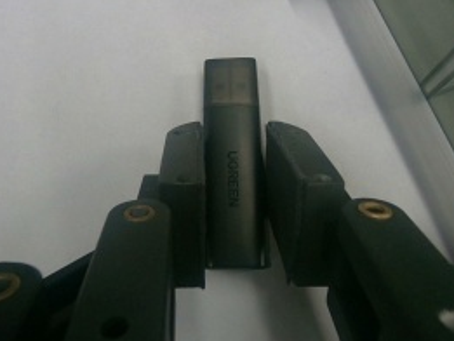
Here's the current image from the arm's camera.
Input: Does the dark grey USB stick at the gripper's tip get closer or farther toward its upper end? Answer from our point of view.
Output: farther
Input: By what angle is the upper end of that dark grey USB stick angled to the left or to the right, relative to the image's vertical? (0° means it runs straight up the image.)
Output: 1 deg left
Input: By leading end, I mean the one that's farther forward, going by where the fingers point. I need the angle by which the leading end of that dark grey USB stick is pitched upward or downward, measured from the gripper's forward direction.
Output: 55 deg up
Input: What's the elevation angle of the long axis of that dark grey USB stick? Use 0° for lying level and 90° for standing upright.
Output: 3 deg
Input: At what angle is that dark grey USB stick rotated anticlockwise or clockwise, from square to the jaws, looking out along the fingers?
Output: 0 deg
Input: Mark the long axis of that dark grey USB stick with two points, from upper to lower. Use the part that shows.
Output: (232, 58) and (235, 268)
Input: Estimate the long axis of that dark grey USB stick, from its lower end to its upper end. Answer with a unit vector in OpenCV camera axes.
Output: x=-0.01, y=-0.96, z=0.27
